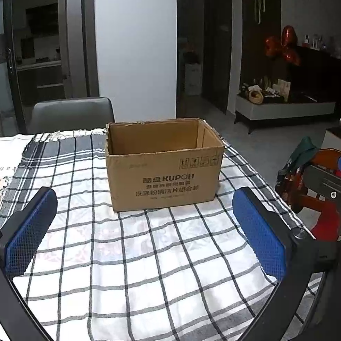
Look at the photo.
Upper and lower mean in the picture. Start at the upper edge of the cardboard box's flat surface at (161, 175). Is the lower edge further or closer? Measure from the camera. Further.
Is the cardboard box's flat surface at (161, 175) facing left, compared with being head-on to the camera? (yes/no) No.
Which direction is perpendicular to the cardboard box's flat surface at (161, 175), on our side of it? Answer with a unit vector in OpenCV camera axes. x=0.21, y=0.60, z=-0.77
